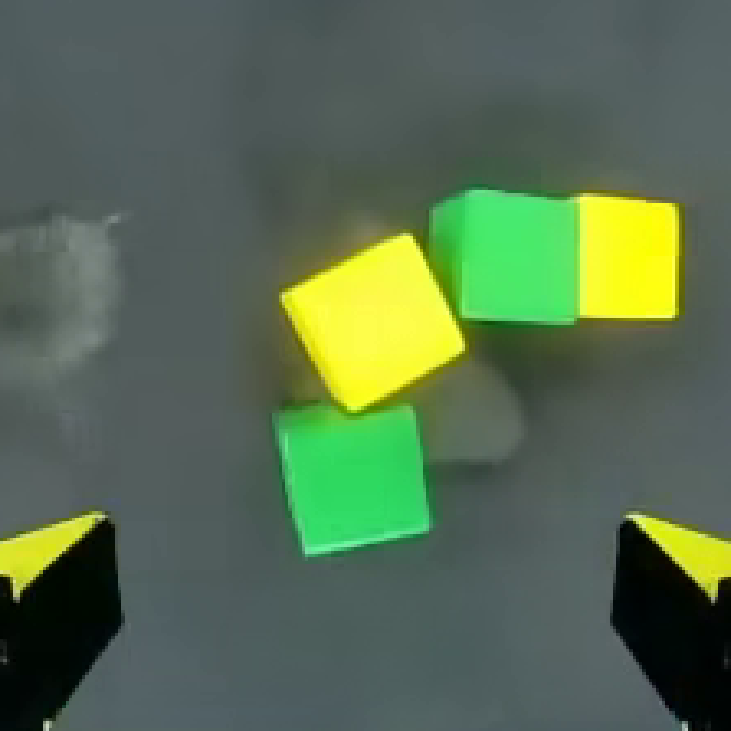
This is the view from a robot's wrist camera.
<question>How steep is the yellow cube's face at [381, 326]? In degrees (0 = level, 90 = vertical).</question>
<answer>2 deg</answer>
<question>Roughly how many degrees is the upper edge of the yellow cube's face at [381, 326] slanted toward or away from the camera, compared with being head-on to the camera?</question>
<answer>2 deg toward</answer>
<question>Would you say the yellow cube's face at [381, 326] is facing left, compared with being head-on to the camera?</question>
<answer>no</answer>
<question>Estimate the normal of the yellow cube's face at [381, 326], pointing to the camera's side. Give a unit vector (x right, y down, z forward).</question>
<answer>(0.13, 0.09, -0.99)</answer>
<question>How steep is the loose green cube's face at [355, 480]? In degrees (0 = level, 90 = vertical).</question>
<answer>3 deg</answer>
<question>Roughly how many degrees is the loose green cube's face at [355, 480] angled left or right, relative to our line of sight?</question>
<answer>6 deg right</answer>
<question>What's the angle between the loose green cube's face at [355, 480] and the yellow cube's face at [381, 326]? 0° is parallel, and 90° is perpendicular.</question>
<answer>1 deg</answer>
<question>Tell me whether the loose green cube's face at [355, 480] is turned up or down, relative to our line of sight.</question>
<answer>down</answer>
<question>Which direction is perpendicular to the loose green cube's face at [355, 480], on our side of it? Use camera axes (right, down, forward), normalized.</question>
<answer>(0.11, 0.08, -0.99)</answer>
